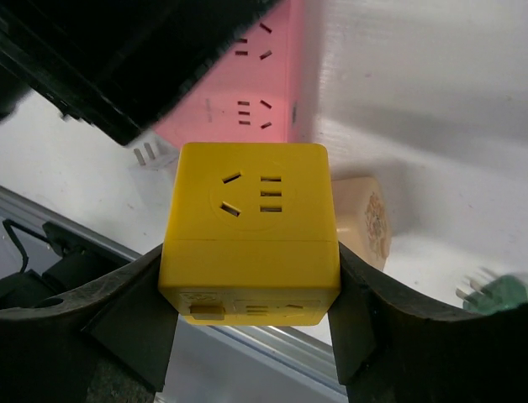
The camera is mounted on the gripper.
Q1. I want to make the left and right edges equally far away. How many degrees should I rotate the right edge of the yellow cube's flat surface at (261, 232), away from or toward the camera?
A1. 0 deg.

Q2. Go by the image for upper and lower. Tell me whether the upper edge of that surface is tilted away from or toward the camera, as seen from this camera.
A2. Away.

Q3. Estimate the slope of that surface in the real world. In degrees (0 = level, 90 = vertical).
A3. 70 deg.

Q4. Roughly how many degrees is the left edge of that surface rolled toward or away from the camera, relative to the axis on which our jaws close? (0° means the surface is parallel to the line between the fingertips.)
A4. 1 deg toward.

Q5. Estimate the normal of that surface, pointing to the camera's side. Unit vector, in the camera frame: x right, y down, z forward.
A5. x=0.00, y=-0.51, z=-0.86

